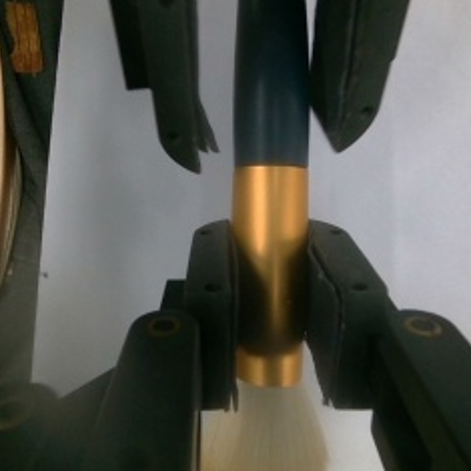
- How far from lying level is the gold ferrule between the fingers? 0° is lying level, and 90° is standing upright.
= 1°
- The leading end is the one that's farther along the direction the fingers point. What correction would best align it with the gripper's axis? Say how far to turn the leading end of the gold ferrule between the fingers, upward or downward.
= Turn it 69° downward
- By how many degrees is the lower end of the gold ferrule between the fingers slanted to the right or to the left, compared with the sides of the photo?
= 0°
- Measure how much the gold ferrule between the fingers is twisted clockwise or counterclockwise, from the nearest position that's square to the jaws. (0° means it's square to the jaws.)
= 0°
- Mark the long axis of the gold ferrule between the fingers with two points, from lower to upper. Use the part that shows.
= <271, 386> and <269, 166>
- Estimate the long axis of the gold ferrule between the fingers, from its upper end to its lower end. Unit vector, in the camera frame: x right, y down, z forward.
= [0.00, 1.00, -0.03]
